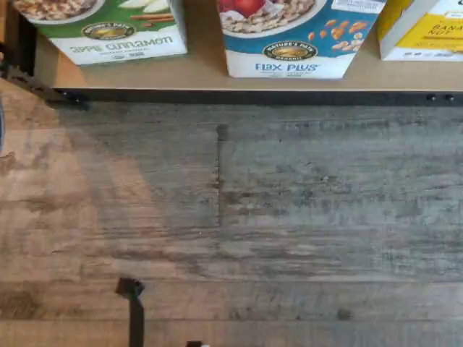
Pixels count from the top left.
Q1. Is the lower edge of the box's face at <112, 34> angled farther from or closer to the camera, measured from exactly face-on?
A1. farther

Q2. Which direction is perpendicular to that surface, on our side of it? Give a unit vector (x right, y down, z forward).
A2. x=0.11, y=0.99, z=-0.11

